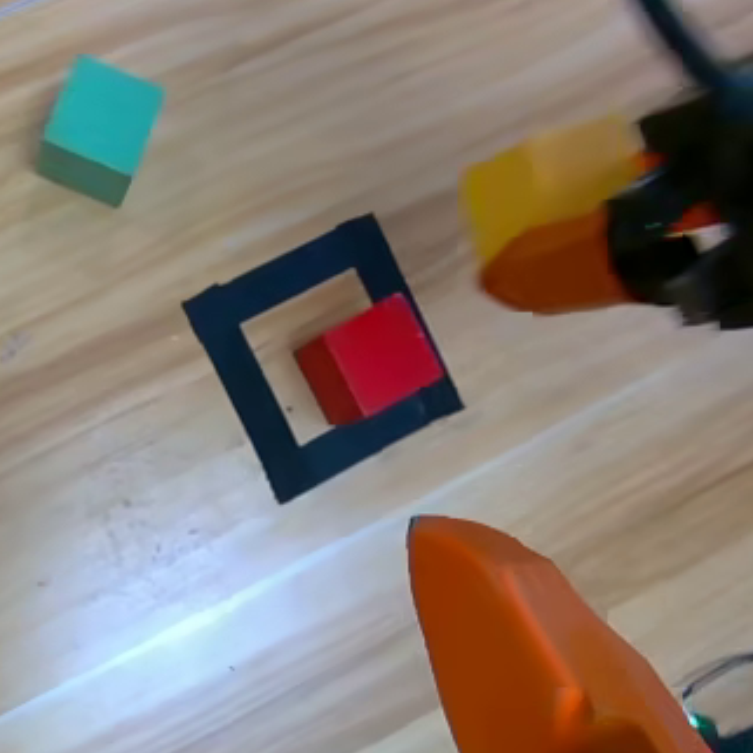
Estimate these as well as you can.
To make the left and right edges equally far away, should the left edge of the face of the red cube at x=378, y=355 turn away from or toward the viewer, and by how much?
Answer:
turn it away from the viewer by 23°
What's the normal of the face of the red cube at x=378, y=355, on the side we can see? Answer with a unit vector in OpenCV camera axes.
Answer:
(0.39, -0.09, -0.92)
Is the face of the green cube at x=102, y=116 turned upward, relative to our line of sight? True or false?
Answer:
true
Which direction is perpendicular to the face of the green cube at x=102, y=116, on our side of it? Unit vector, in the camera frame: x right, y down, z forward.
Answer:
(0.39, -0.14, -0.91)
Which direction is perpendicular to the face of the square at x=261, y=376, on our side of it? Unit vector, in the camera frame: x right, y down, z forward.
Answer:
(0.39, -0.14, -0.91)
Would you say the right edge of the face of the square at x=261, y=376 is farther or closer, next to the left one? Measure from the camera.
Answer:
farther
